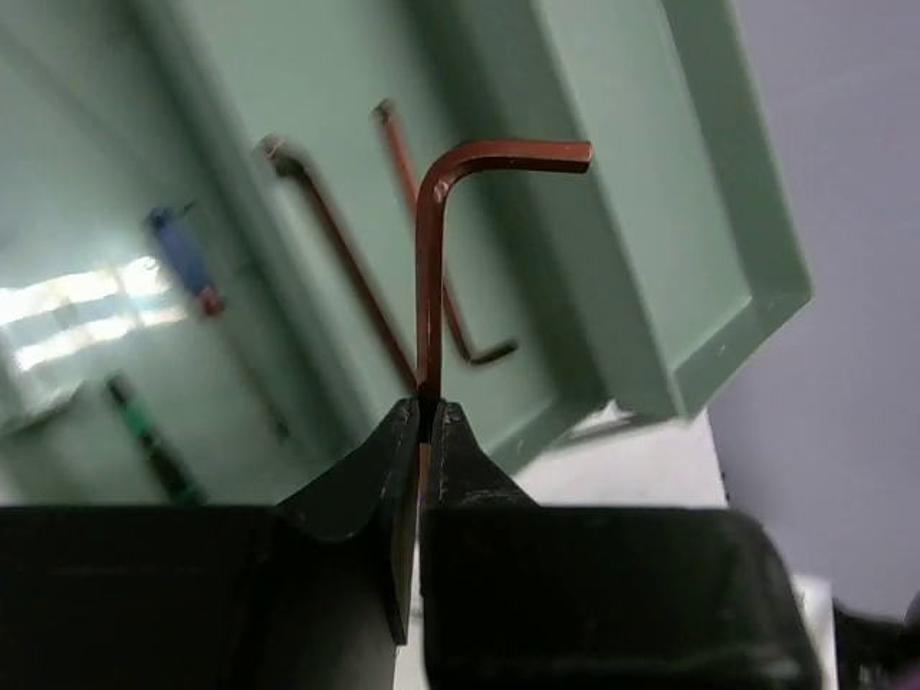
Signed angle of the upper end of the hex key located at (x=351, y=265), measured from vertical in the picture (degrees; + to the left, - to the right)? 27
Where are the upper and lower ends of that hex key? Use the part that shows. (x=281, y=130) and (x=415, y=389)
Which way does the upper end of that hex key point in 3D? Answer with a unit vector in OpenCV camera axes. (-0.42, -0.87, -0.25)
